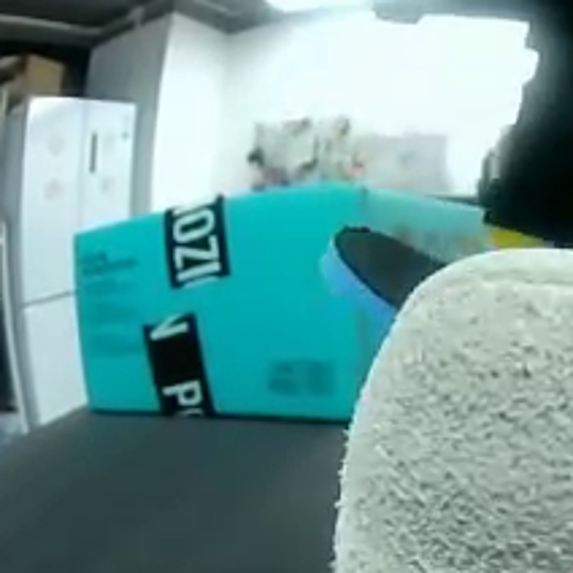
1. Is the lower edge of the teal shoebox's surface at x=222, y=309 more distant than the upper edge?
Yes
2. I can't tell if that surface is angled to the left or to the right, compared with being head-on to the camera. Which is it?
To the left
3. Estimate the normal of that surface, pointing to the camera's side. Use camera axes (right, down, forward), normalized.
x=-0.51, y=0.10, z=-0.86
